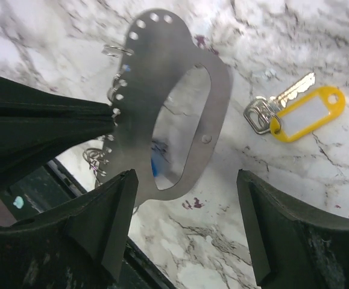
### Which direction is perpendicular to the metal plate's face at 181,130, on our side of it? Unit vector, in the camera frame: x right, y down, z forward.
(-0.54, 0.14, -0.83)

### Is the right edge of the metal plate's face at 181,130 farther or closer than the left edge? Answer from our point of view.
Closer

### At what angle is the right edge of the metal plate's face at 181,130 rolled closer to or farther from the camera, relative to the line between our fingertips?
28 deg closer to the camera

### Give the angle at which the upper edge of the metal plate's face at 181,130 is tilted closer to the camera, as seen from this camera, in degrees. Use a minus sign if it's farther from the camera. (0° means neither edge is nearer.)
6

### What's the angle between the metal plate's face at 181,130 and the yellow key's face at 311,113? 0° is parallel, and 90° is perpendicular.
2 deg

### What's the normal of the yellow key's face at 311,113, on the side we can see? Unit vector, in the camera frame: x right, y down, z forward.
(-0.53, 0.12, -0.84)

